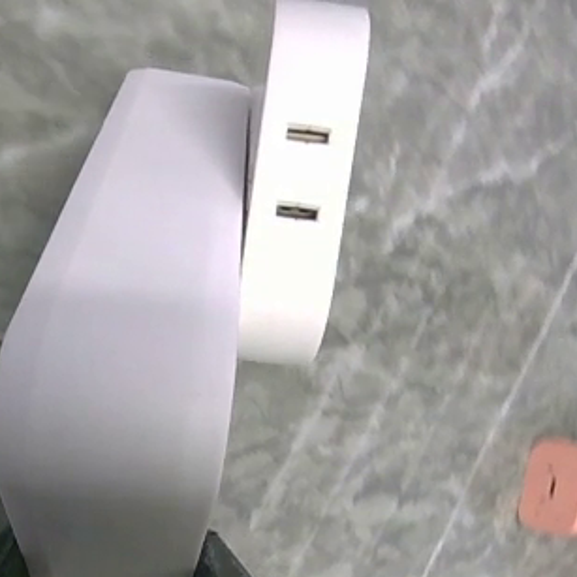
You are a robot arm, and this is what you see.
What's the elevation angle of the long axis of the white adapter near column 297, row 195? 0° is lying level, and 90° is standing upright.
0 degrees
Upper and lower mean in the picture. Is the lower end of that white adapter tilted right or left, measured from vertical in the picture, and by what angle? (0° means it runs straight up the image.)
7 degrees left
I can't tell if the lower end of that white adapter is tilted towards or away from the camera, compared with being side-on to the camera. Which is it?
Towards
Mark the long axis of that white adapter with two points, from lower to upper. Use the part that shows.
column 275, row 362 and column 322, row 0
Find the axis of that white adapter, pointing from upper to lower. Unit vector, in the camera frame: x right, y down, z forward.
x=-0.11, y=0.99, z=-0.07
